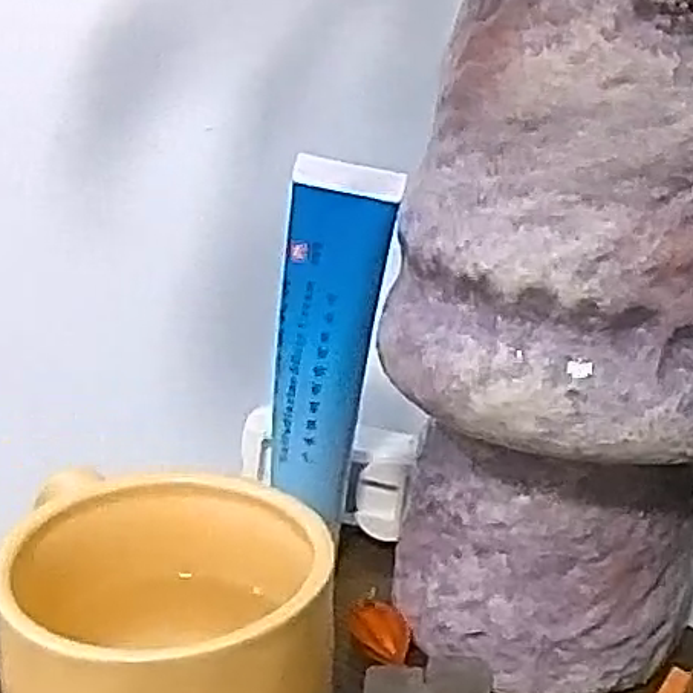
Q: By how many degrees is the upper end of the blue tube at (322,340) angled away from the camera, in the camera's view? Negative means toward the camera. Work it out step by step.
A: Ends: upper (354,158); lower (303,523)
Axis, lower to upper (right, down, forward): [0.11, -0.96, -0.26]
Result: -15
